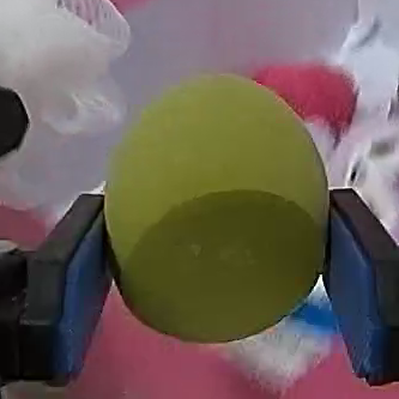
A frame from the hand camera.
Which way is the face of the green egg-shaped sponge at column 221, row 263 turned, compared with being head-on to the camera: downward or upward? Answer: Downward.
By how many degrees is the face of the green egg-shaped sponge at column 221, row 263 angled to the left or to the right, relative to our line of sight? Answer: 6° to the right.
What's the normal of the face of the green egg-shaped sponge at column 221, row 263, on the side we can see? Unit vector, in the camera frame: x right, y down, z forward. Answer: x=0.06, y=0.41, z=-0.91
